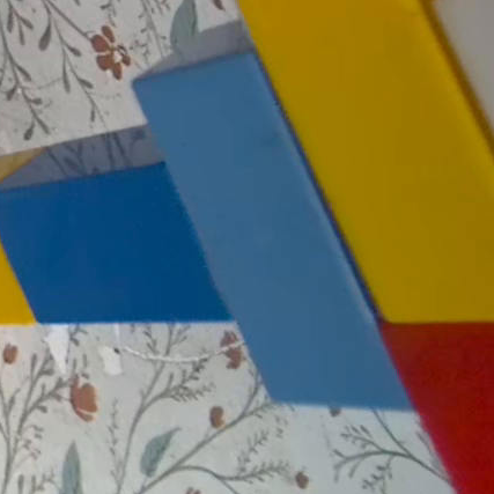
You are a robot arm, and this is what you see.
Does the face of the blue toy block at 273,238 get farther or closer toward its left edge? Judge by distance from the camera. farther
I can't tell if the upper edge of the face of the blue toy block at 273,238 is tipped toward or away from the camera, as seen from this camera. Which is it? toward the camera
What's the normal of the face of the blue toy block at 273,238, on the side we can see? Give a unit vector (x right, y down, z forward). [-0.36, 0.43, -0.83]
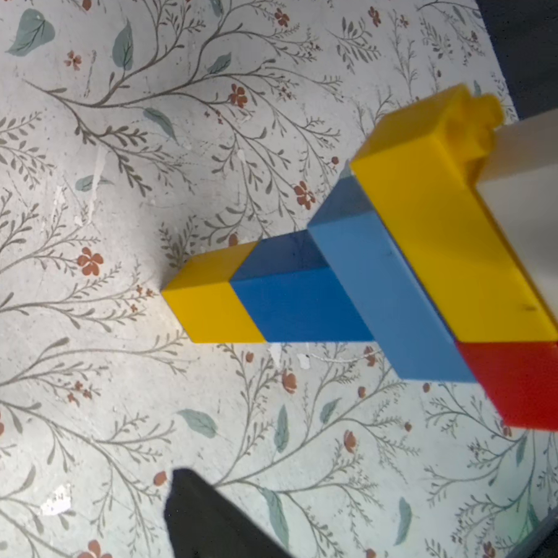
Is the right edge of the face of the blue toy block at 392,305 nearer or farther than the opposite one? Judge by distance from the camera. nearer
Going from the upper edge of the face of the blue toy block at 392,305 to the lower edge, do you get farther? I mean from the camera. yes
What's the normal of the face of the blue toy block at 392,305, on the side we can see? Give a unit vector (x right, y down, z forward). [-0.34, 0.53, -0.78]
